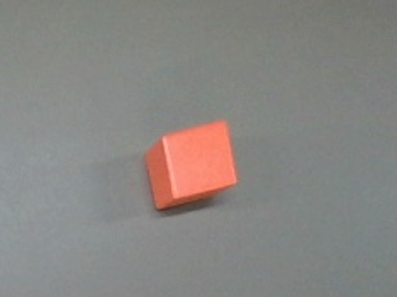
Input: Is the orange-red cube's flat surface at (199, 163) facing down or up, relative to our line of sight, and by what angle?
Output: 12 degrees up
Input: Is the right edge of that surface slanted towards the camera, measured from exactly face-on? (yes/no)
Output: No
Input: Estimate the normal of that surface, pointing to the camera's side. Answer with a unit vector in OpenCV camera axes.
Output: (0.30, -0.21, -0.93)
